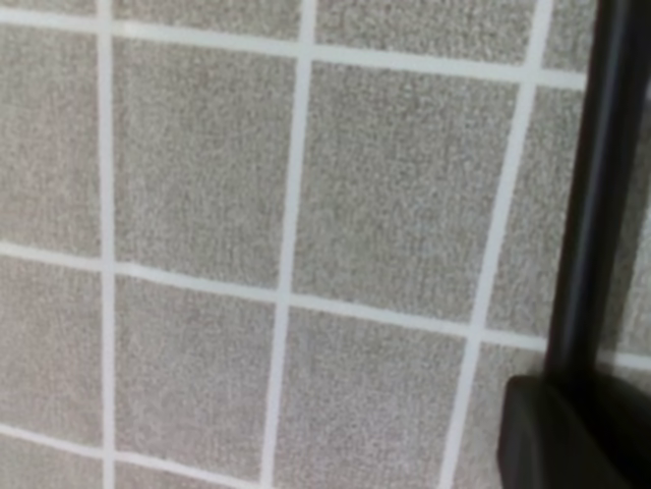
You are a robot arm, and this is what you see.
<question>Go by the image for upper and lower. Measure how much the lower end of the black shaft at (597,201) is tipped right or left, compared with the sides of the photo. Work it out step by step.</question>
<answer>Ends: lower (568,387); upper (628,0)
Result: 9 deg left</answer>
